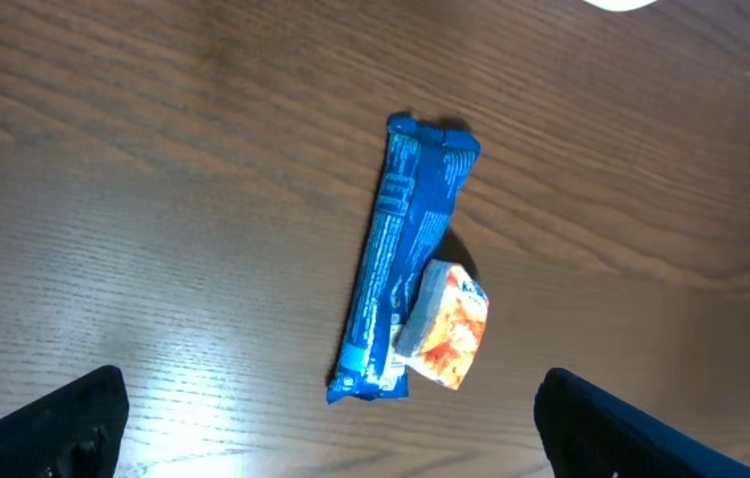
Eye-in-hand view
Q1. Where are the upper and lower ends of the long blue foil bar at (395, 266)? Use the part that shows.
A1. (437, 123) and (352, 411)

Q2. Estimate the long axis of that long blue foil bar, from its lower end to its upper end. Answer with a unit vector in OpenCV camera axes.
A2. [0.27, -0.96, -0.07]

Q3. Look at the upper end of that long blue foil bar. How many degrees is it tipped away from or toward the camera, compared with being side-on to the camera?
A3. 8° toward

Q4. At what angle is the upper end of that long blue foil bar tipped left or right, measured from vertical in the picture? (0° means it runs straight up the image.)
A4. 16° right

